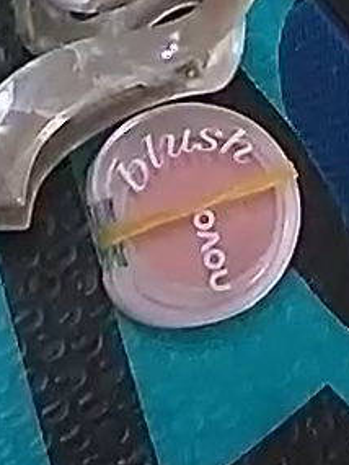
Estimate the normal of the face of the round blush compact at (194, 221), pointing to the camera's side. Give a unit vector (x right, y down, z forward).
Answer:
(0.29, -0.14, -0.95)
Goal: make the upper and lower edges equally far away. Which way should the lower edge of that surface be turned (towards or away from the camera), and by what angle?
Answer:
Turn it away from the camera by 9 degrees
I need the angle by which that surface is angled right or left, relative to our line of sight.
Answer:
Right by 18 degrees
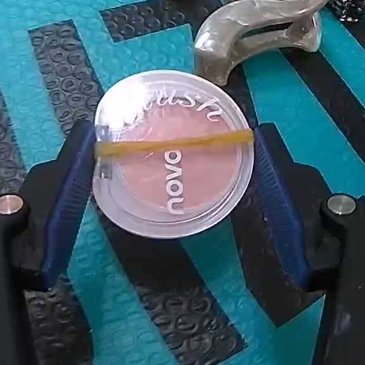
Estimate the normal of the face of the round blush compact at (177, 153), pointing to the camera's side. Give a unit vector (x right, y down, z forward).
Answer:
(0.10, -0.15, -0.98)
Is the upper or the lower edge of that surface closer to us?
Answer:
The lower edge
